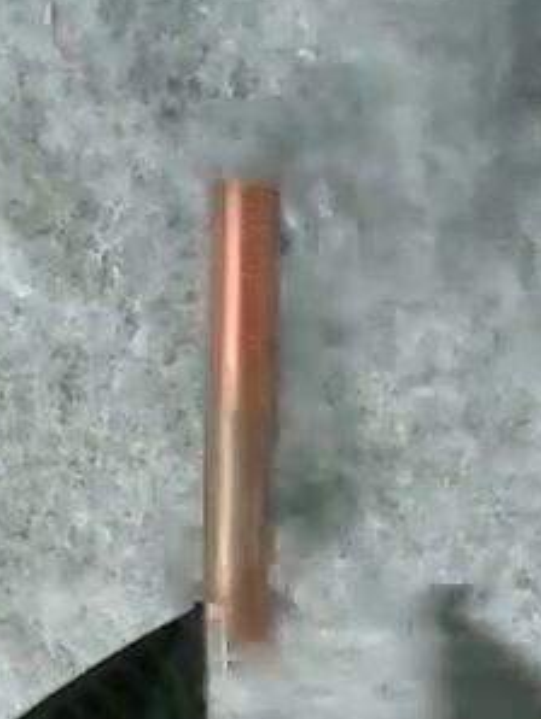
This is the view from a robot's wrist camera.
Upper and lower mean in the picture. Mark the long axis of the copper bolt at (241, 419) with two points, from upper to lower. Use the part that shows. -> (244, 179) and (238, 652)
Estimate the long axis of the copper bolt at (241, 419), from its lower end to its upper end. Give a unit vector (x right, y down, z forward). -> (0.02, -0.94, -0.33)
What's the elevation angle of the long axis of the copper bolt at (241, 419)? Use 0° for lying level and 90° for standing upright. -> 3°
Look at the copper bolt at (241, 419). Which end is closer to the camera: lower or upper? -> the upper end
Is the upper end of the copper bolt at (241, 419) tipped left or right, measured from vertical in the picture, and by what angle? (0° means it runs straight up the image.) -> 1° right
